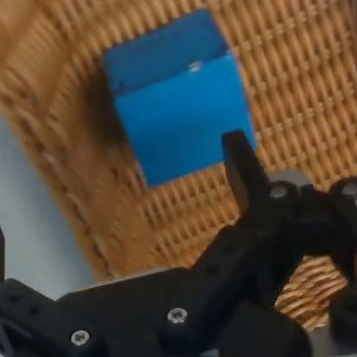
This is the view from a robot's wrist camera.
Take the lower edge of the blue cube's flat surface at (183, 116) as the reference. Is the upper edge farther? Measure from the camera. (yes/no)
no
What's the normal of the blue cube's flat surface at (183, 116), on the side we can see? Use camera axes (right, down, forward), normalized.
(0.19, 0.56, -0.81)
